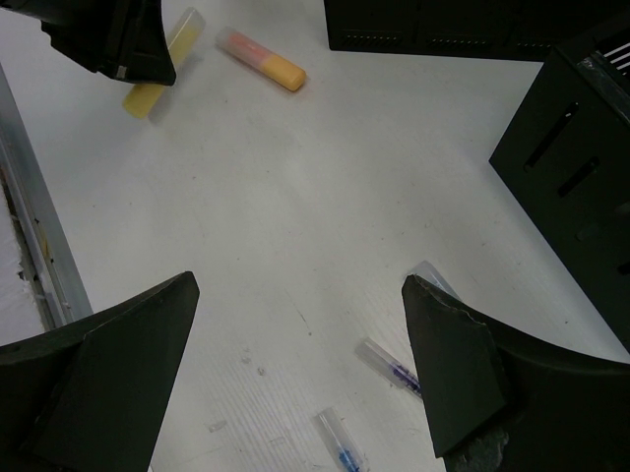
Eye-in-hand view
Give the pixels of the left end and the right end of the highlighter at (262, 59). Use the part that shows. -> (217, 33) and (303, 83)
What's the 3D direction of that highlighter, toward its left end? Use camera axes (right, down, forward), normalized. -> (-0.74, -0.57, 0.35)
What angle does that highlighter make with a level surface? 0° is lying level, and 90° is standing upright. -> 3°
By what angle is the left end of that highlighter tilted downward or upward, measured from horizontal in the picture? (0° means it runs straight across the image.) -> up by 30°
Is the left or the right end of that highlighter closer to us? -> right
